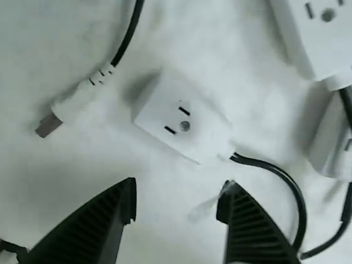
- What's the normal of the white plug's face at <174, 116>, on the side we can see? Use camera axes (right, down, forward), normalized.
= [0.15, 0.30, -0.94]
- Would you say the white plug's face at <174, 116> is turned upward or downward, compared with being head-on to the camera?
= Down.
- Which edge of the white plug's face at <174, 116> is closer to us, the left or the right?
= Left.
